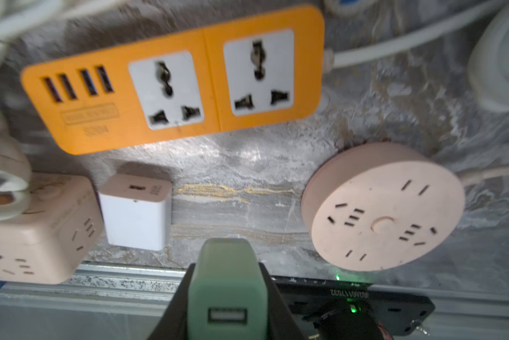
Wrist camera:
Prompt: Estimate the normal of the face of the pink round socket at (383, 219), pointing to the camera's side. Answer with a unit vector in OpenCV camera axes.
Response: (0.05, 0.49, -0.87)

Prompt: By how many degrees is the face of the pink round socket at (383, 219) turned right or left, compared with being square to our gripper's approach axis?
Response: left by 3 degrees

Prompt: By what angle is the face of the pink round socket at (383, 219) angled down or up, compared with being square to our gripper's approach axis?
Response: down by 2 degrees

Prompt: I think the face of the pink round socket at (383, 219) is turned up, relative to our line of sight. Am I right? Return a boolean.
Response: false

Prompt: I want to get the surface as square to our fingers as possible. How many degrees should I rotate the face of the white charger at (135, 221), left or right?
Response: turn it right by 1 degree

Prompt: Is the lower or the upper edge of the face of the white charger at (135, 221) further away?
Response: lower

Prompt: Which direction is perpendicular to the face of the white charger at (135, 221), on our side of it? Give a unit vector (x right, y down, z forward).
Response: (0.09, 0.45, -0.89)

